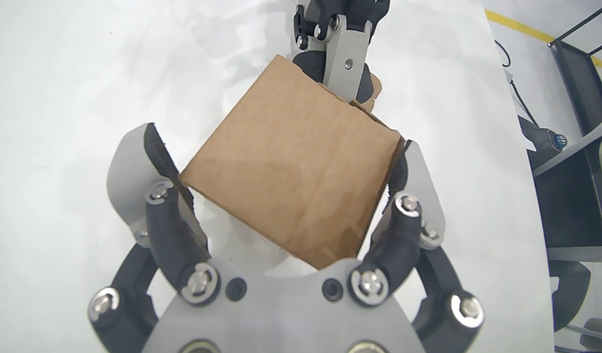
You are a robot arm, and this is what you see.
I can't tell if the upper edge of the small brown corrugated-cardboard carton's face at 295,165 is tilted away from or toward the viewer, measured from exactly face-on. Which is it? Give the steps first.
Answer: Normal (right, down, forward): (0.26, -0.18, -0.95)
Result: away from the viewer
